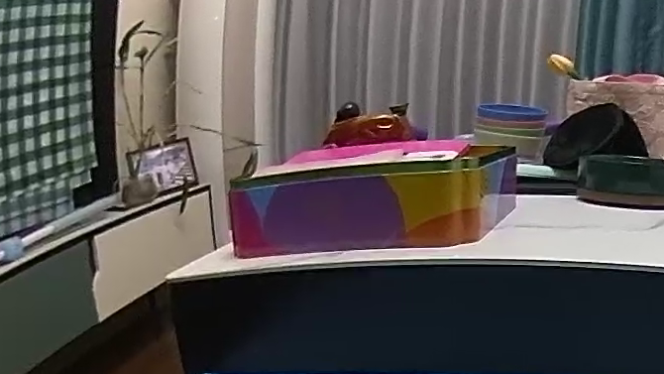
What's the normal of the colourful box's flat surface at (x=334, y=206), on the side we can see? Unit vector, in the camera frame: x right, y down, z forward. [-0.43, 0.11, -0.90]
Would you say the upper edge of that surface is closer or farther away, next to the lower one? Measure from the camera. closer
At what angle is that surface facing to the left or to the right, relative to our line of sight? 25 degrees left
